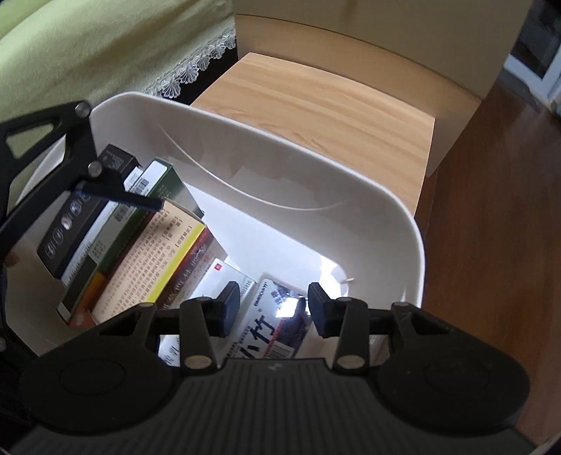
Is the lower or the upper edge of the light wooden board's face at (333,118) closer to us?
lower
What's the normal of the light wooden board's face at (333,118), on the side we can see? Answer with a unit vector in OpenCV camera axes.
(-0.01, -0.37, -0.93)
